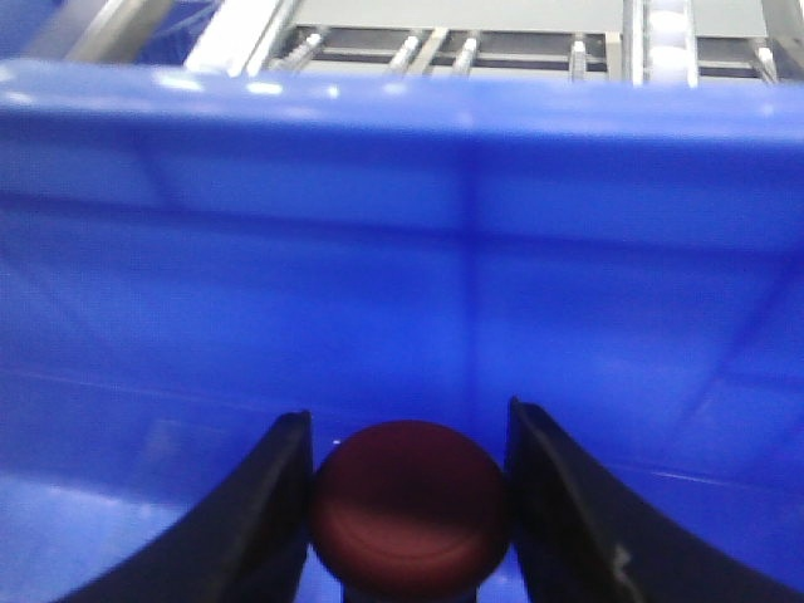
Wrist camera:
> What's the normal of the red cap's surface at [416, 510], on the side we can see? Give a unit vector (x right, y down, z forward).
[0.04, -0.74, -0.68]
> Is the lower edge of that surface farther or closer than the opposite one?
Closer.
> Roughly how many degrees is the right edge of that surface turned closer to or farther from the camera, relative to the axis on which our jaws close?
Farther from the camera by 4 degrees.
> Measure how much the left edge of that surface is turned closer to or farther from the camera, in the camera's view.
Closer to the camera by 4 degrees.
